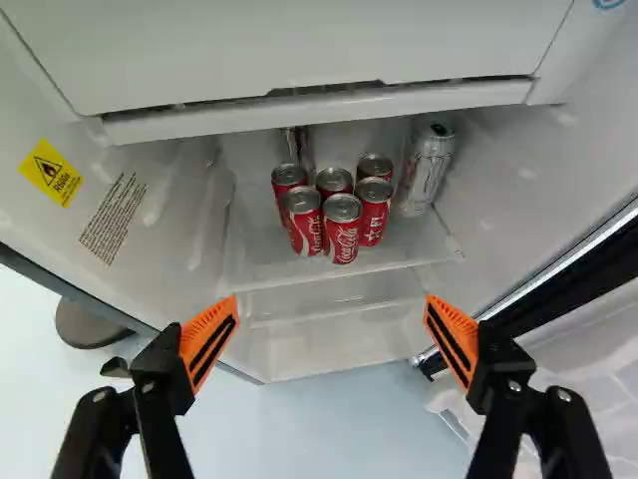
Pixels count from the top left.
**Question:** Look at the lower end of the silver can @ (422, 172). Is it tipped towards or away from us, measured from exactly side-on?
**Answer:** Away.

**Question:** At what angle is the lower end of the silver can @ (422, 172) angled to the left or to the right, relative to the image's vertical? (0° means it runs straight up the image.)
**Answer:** 21 degrees left.

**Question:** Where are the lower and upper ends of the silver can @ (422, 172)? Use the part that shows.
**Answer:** (405, 216) and (441, 122)

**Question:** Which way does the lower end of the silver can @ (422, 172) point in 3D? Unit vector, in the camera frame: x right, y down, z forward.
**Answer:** (0.02, 0.63, 0.78)

